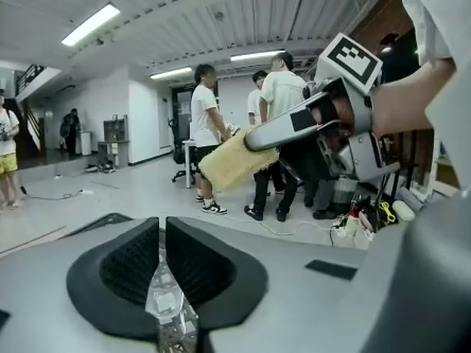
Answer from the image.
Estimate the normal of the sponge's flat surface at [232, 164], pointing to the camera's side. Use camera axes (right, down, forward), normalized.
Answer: (0.08, 0.00, -1.00)
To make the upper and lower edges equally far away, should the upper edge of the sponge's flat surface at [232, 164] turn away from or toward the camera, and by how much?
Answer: turn it toward the camera by 4°
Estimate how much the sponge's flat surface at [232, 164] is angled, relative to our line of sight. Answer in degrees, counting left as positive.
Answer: -4
